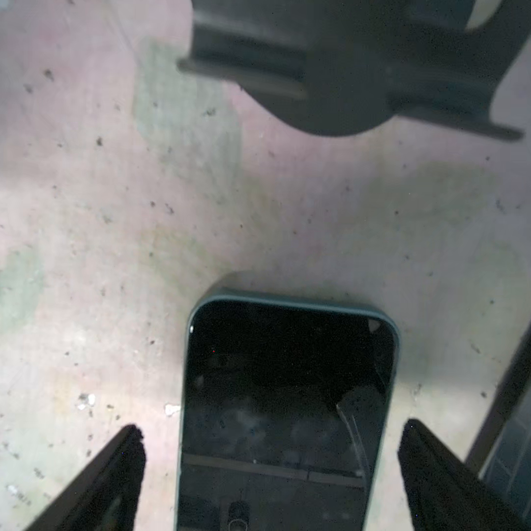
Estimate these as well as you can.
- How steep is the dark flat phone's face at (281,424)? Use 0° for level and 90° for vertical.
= 1 degree
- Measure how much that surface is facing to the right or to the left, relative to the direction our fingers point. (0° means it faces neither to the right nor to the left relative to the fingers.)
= 1 degree to the right
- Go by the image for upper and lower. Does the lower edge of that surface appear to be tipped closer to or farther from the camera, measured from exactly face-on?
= Farther from the camera
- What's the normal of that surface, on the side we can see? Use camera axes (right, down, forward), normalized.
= x=0.03, y=0.24, z=-0.97
